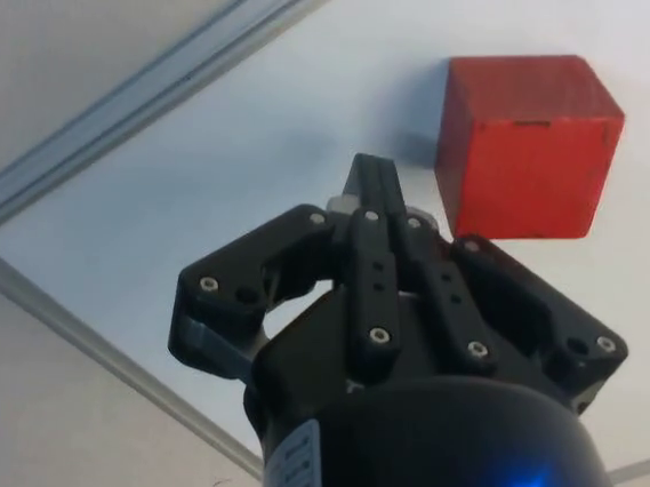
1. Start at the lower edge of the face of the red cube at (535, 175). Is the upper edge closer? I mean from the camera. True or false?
true
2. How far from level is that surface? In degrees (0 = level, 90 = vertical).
5 degrees
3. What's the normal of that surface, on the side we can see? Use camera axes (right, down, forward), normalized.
(-0.01, 0.60, -0.80)
